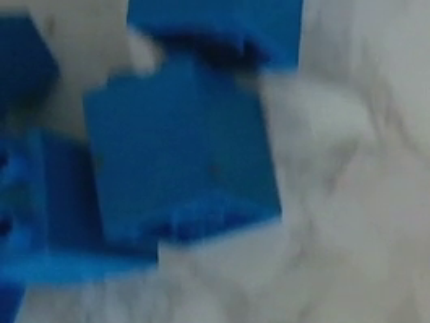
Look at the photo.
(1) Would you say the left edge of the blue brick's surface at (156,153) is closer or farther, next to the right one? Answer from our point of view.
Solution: Farther.
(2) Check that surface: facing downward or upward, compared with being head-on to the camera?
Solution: Up.
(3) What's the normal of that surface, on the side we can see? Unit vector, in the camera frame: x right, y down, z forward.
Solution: x=-0.54, y=-0.26, z=-0.80
